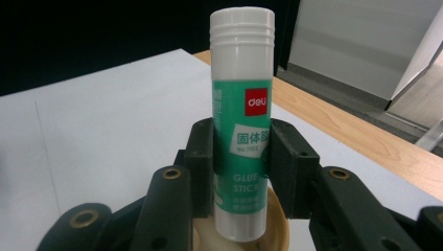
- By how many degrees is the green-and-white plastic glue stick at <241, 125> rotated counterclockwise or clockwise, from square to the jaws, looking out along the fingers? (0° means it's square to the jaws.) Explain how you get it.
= Ends: upper <239, 7>; lower <242, 242>
Axis, lower to upper (right, down, forward): (-0.03, -0.98, -0.21)
Fingers: (-0.01, -0.30, 0.96)
Result: counterclockwise by 2 degrees
